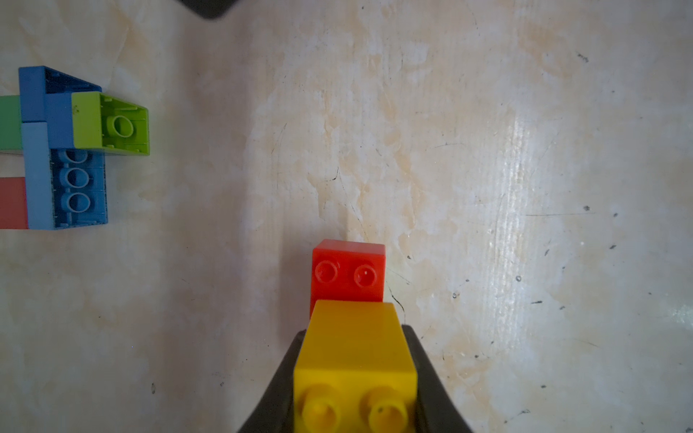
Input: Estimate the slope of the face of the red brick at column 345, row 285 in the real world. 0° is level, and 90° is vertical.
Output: 7 degrees.
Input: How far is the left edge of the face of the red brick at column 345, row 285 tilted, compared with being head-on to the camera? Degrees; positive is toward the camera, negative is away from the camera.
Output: -2
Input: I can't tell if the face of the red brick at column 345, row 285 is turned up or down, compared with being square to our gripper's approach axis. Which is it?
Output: Up.
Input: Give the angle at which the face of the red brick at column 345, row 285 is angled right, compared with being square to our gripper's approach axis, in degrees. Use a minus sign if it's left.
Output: -1
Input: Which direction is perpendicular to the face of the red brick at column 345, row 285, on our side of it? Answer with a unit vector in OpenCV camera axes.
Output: [-0.03, 0.04, -1.00]
